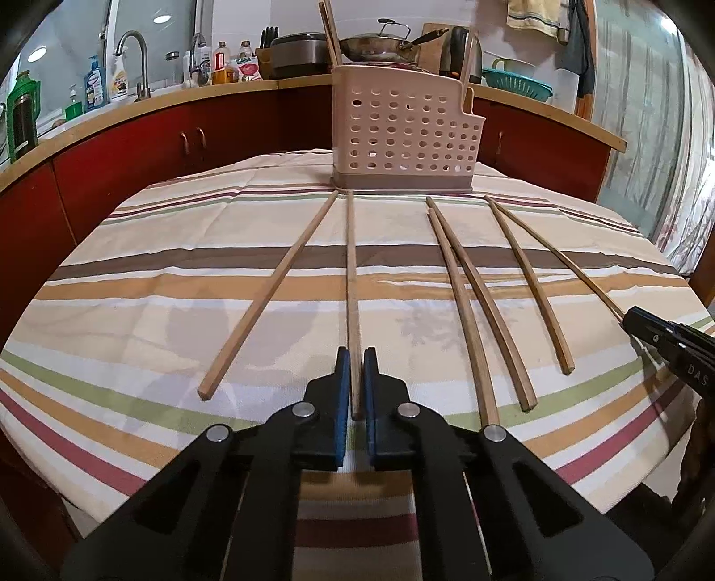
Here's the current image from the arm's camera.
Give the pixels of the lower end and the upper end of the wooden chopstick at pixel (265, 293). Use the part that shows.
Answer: (202, 399) and (338, 193)
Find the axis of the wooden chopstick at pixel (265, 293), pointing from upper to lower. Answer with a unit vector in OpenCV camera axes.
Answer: (-0.22, 0.65, -0.72)
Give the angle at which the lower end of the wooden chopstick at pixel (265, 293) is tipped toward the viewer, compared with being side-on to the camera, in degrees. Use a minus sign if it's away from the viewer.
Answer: 47
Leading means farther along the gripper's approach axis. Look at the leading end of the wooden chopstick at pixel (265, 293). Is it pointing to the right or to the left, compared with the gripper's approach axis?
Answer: to the right
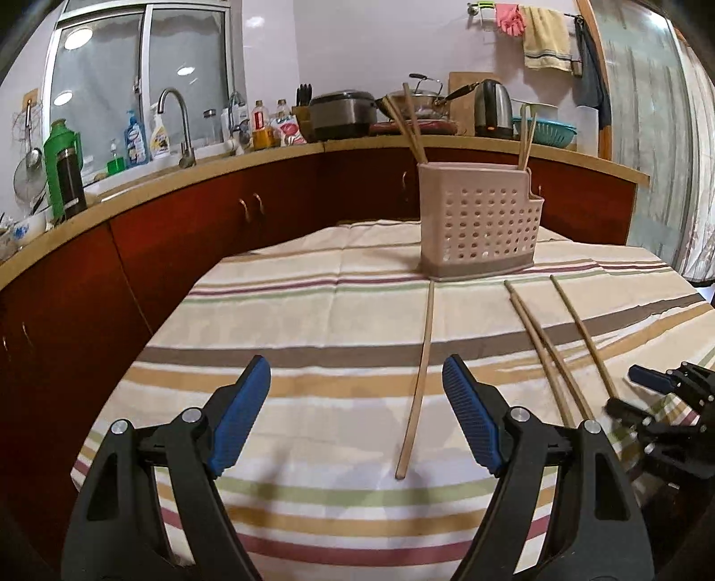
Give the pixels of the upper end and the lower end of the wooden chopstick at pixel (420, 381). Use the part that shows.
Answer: (433, 280) and (400, 480)
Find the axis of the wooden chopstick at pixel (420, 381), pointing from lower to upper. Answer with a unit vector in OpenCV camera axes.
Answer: (0.28, -0.53, 0.80)
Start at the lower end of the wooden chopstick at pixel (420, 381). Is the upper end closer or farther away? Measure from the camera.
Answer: farther away
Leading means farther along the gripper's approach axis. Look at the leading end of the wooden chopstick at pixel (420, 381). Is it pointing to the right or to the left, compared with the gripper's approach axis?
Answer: to the right
